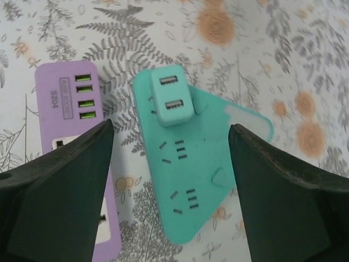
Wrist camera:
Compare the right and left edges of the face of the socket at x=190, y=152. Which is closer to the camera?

Left.

